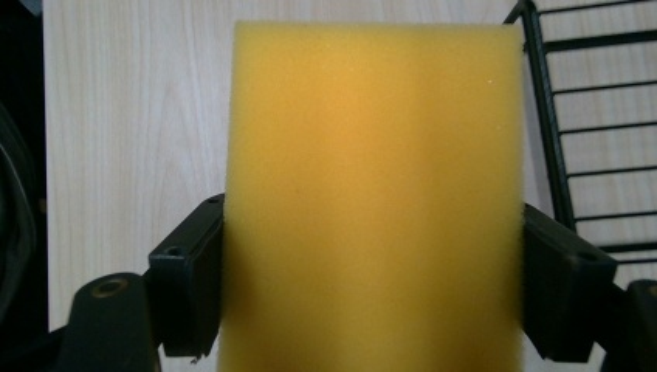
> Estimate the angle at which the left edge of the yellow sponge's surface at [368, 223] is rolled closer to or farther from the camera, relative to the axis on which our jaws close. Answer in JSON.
{"direction": "closer", "degrees": 1}
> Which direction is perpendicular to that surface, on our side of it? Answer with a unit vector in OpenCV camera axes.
(0.02, 0.03, -1.00)
